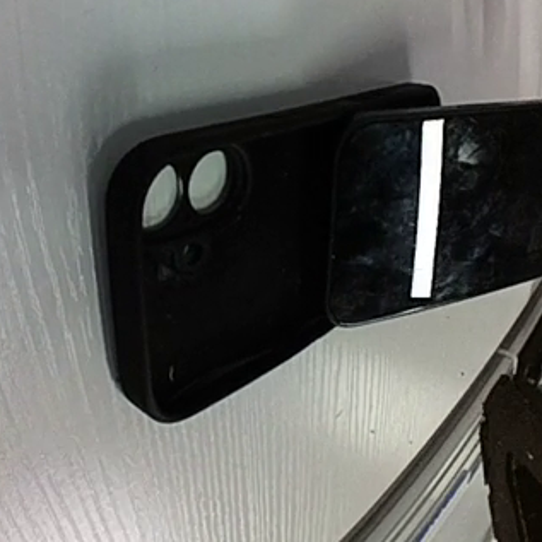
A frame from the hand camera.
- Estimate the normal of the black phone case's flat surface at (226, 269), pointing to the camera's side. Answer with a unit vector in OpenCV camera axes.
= [0.75, 0.28, -0.60]
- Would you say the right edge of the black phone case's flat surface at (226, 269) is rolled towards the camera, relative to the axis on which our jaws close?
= No
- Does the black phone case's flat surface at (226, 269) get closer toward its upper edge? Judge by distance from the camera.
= Yes
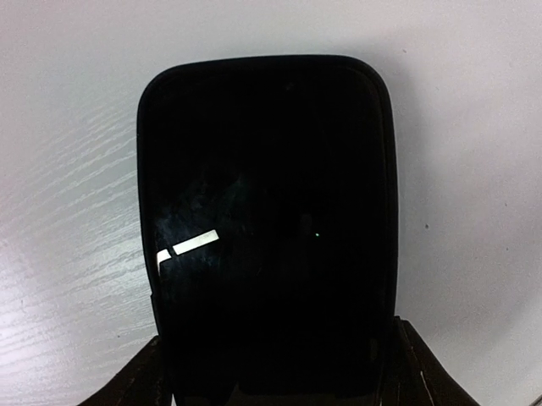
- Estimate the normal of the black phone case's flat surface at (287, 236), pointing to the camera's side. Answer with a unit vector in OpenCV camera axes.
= [0.01, 0.06, -1.00]
